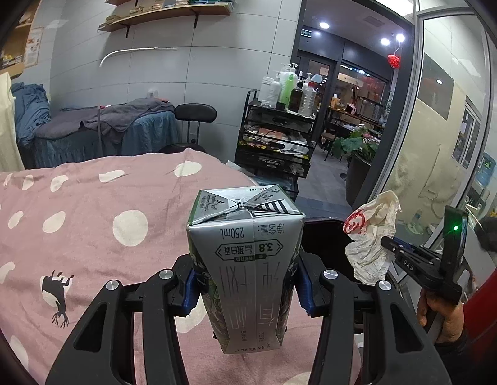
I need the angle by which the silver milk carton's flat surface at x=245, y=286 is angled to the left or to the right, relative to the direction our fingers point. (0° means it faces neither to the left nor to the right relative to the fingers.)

Right by 6 deg

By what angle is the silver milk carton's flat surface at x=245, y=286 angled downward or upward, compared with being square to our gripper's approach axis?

0 deg

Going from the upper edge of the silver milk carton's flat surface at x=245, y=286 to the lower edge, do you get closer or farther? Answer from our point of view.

Farther

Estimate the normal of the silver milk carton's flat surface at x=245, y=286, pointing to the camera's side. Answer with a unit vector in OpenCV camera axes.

[0.11, 0.27, -0.96]

